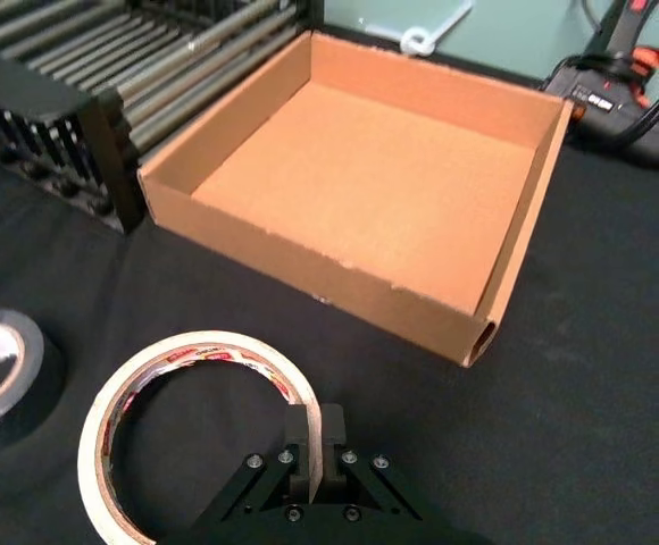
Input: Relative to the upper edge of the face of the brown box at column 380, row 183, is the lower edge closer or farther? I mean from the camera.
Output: Closer.
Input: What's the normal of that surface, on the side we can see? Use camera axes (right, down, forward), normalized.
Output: [0.05, -0.62, -0.78]
